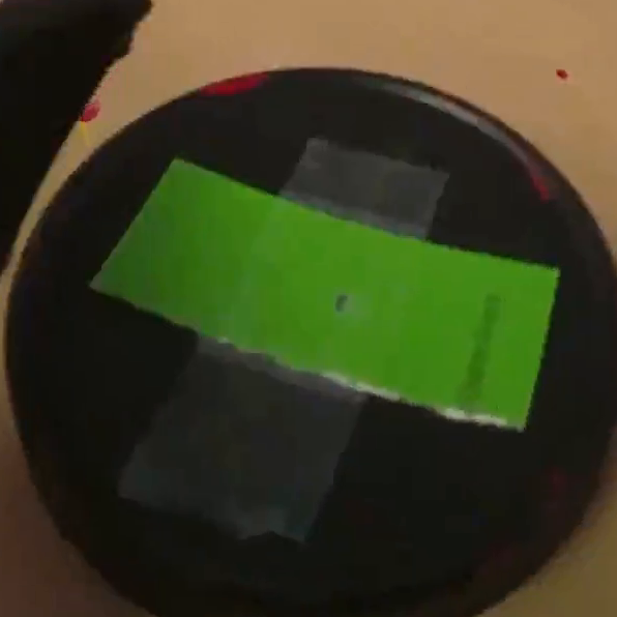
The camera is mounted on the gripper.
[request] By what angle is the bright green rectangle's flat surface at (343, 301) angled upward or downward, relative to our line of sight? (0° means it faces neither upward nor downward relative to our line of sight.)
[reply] 33° upward
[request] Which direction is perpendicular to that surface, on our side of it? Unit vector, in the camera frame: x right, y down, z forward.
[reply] (-0.01, -0.55, -0.84)
